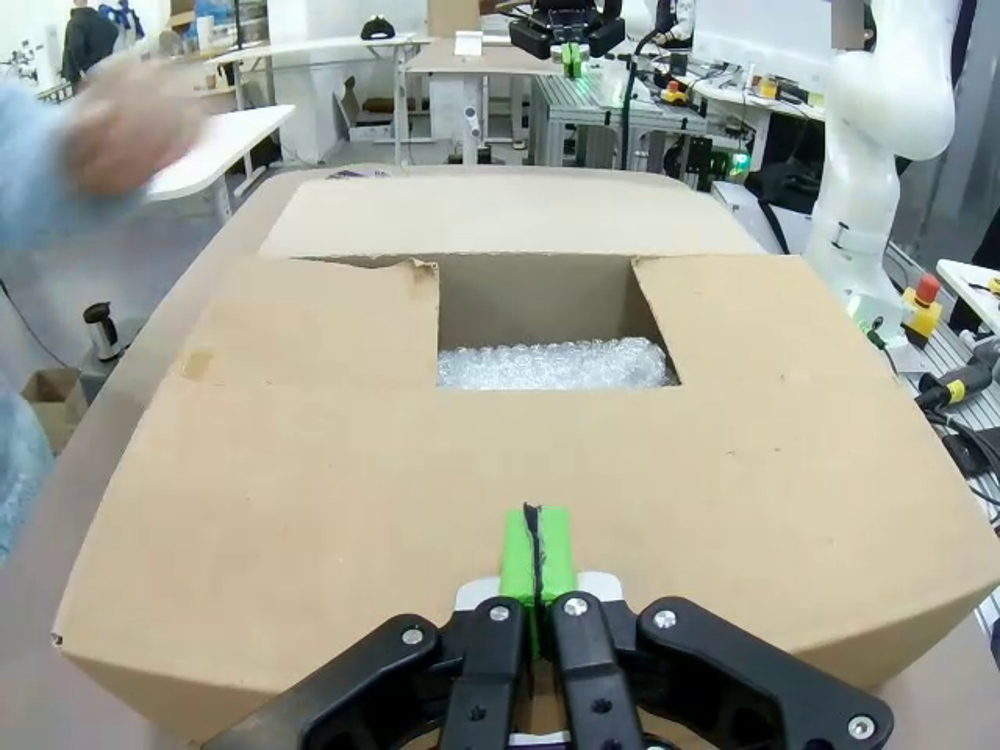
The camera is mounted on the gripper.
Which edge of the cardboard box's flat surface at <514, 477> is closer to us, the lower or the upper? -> lower
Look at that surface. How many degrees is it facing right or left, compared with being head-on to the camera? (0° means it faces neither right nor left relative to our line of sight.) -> 6 degrees right
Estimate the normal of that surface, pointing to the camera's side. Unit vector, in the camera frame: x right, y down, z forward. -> (0.07, -0.78, -0.62)
